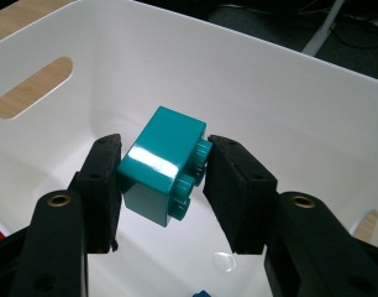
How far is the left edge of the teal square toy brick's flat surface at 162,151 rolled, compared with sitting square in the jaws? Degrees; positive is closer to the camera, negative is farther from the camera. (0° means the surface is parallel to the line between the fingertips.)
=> -4
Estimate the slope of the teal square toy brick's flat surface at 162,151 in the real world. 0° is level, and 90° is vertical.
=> 4°.
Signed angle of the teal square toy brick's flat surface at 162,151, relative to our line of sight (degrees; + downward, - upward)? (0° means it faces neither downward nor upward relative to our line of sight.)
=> -32
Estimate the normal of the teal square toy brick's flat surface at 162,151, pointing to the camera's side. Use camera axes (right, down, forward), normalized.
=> (0.09, -0.53, -0.84)
